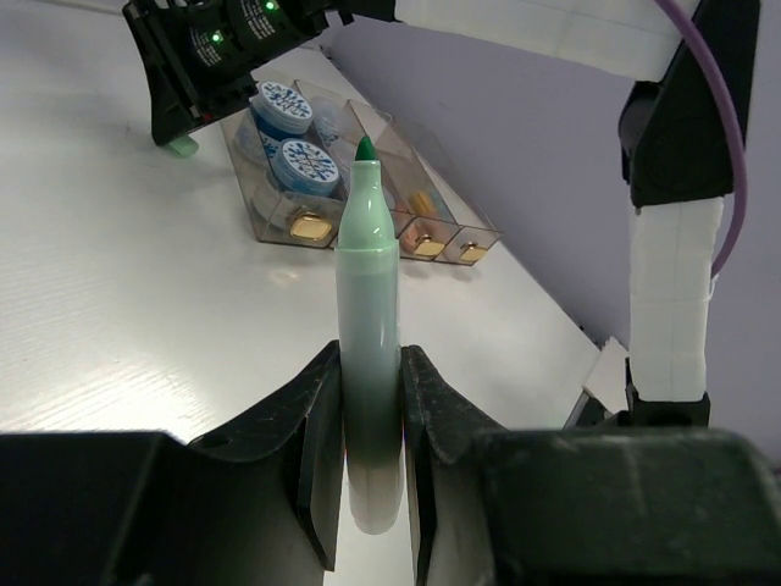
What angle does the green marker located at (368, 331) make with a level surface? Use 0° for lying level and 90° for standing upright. 45 degrees
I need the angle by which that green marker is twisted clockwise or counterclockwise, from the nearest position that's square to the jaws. 1 degree counterclockwise
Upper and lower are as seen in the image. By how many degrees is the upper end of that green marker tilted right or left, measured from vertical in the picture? 2 degrees left
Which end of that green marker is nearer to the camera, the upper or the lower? the upper end
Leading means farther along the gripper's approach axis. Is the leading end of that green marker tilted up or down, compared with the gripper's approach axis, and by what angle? 53 degrees up
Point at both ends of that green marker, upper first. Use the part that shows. (361, 137) and (375, 534)
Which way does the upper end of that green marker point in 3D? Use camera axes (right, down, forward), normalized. (-0.02, -0.97, -0.22)
